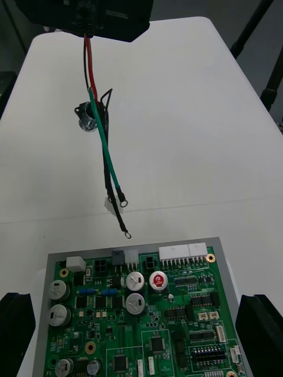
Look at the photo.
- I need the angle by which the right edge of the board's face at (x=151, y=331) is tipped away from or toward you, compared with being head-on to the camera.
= 2° toward
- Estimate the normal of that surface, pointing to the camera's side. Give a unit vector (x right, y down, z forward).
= x=-0.07, y=-0.53, z=-0.85
